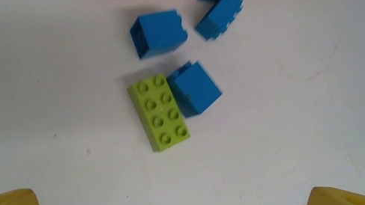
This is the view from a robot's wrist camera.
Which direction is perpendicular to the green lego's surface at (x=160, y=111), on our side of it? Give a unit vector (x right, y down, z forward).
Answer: (0.34, -0.14, -0.93)
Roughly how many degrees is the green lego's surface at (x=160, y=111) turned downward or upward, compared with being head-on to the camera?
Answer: 6 degrees up
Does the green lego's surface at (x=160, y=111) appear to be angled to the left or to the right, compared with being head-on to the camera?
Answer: right
